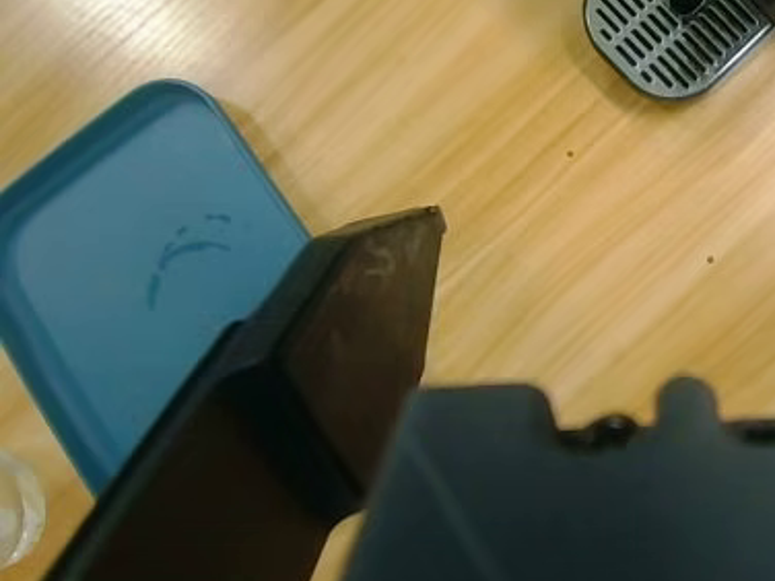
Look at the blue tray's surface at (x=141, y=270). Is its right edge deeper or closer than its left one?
closer

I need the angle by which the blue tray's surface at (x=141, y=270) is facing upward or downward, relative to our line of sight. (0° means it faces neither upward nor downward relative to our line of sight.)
up by 3°

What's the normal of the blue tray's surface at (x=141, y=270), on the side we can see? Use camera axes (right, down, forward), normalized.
(-0.42, 0.00, -0.91)

